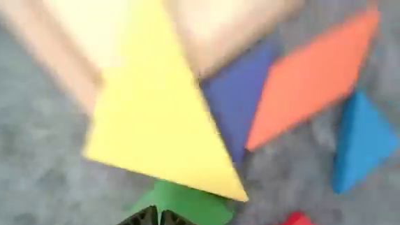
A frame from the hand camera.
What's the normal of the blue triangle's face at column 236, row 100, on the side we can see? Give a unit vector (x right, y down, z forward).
x=0.11, y=0.08, z=-0.99
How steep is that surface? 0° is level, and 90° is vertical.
1 degree
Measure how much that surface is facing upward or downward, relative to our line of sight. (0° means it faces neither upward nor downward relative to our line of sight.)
3 degrees down
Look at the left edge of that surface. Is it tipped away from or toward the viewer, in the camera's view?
Toward
